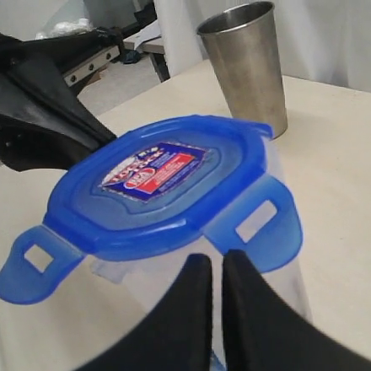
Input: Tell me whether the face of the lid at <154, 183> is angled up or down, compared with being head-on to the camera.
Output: Up
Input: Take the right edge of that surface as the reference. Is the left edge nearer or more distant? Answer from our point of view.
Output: More distant
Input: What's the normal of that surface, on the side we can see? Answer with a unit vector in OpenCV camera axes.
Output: (-0.27, -0.81, -0.52)
